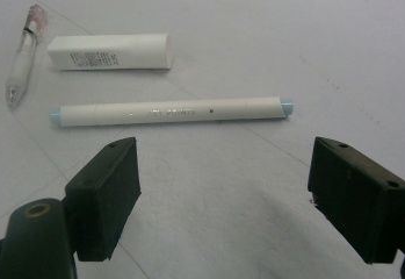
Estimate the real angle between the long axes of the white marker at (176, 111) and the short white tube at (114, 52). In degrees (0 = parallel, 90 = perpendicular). 6°
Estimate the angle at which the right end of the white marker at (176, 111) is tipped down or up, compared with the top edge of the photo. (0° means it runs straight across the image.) 3° up
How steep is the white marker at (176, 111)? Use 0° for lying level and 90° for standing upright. 0°
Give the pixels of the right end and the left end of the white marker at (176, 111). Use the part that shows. (293, 106) and (50, 117)
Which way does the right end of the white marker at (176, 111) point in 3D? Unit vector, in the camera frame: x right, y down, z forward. (1.00, -0.05, 0.00)
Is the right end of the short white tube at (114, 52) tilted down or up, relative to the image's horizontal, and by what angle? 3° up
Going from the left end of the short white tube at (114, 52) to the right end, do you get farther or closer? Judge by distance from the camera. Closer
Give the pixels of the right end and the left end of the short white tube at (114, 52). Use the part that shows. (173, 50) and (48, 56)
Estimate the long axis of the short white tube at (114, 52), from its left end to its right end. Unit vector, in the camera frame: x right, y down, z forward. (1.00, -0.01, -0.10)
